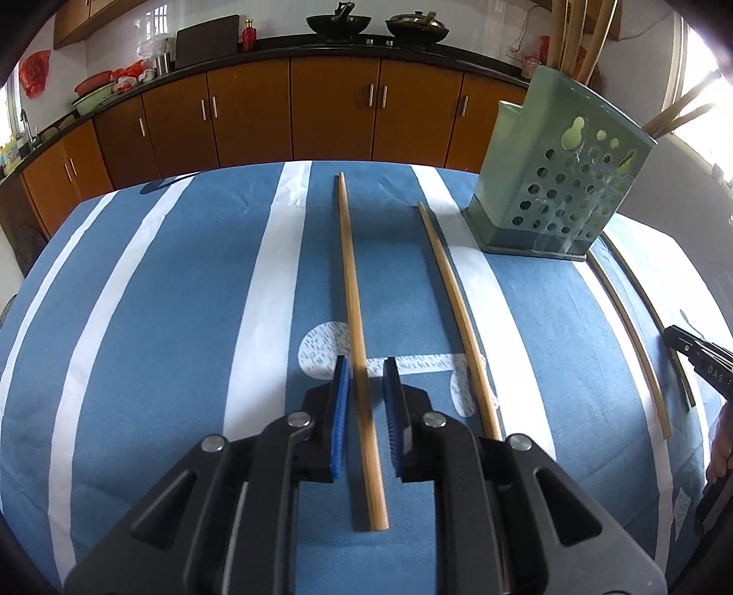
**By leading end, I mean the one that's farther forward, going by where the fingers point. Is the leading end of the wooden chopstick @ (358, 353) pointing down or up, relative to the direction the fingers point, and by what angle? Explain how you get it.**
Ends: upper (340, 172); lower (380, 530)
Axis, lower to upper (right, down, forward): x=-0.11, y=-0.78, z=0.62
Fingers: x=-0.01, y=-0.26, z=0.97
Result: up by 37 deg

